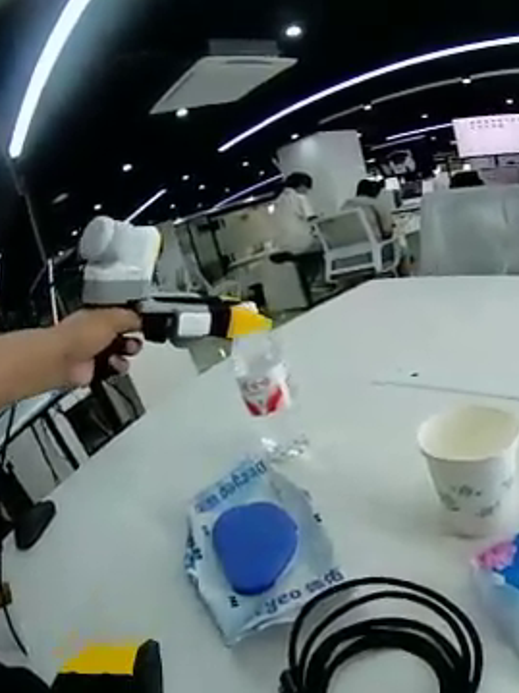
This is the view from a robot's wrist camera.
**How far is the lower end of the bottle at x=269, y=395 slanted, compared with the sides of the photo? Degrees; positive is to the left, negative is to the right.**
-16

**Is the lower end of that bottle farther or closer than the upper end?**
Farther

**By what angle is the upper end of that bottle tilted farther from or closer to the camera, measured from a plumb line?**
Closer by 7 deg

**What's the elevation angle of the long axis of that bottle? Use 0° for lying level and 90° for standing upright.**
82 deg

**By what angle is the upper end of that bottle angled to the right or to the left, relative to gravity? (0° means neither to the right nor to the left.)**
Right by 4 deg

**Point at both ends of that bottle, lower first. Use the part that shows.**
x=288, y=458 and x=251, y=332

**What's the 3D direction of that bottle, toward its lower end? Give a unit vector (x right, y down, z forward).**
(0.25, 0.89, 0.37)

